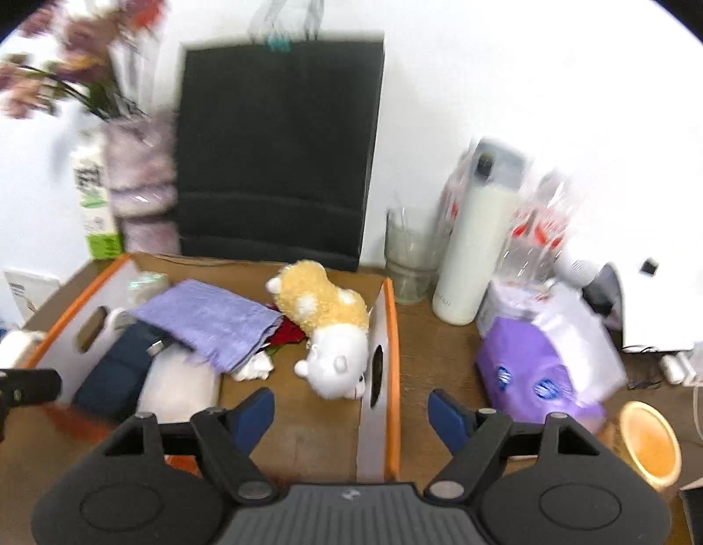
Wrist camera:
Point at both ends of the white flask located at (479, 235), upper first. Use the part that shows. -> (505, 147) and (447, 322)
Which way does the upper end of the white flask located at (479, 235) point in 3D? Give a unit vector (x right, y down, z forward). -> (0.11, -0.83, -0.55)
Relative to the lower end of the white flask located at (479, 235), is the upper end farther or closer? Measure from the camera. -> Closer.
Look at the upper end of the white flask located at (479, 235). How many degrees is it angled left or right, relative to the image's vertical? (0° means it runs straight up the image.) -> Right by 18 degrees.
